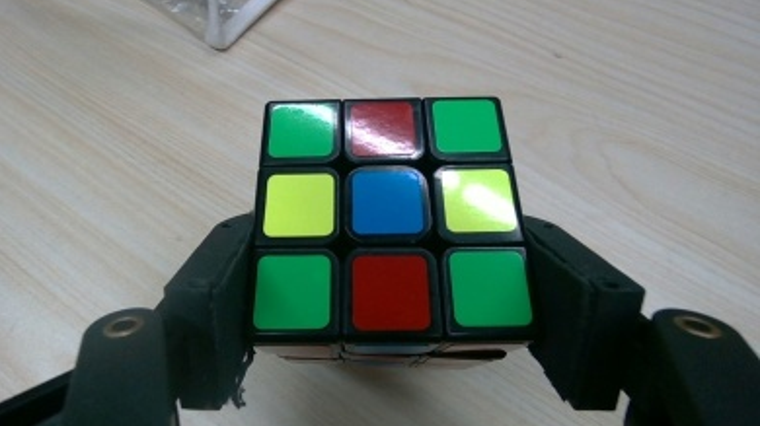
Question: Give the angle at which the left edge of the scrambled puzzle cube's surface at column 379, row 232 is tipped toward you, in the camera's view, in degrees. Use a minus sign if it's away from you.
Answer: 3

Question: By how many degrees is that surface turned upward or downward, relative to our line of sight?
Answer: upward by 20°

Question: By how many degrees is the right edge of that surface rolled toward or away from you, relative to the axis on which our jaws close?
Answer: toward me by 2°

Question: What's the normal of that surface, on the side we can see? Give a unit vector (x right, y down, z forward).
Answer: (0.05, -0.39, -0.92)

